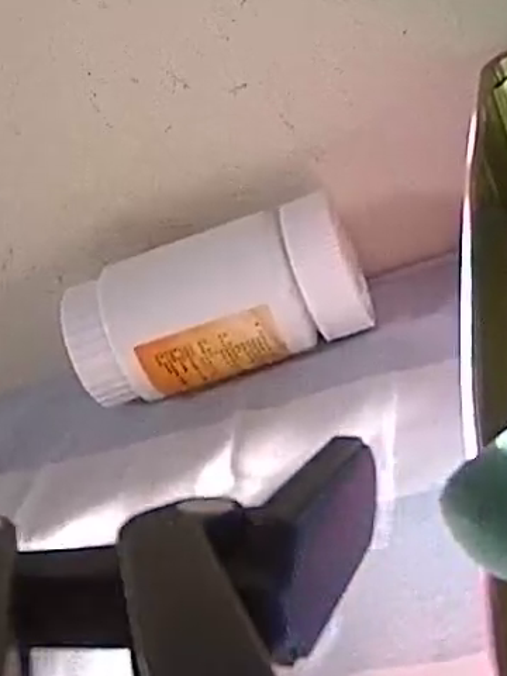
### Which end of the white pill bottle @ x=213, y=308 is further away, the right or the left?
Left.

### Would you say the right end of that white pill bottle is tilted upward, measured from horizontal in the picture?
Yes.

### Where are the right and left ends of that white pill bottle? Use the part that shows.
x=358, y=256 and x=69, y=361

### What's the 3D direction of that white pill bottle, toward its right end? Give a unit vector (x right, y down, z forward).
x=0.93, y=-0.33, z=-0.18

